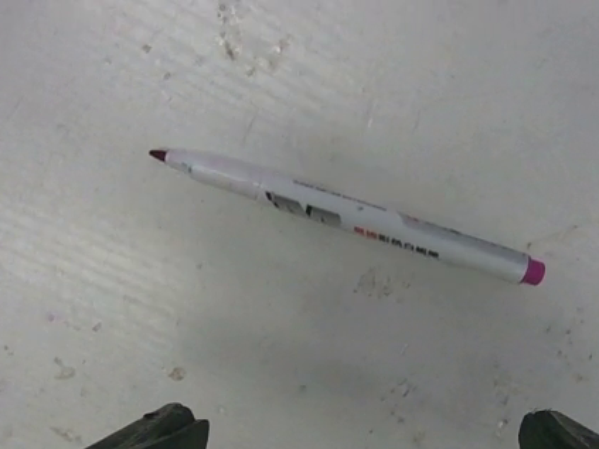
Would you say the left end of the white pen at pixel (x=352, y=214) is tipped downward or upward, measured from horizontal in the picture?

Upward.

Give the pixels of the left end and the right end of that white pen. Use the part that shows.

(x=151, y=149) and (x=543, y=277)

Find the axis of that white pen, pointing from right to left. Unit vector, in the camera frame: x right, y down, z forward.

x=-0.96, y=-0.29, z=0.00

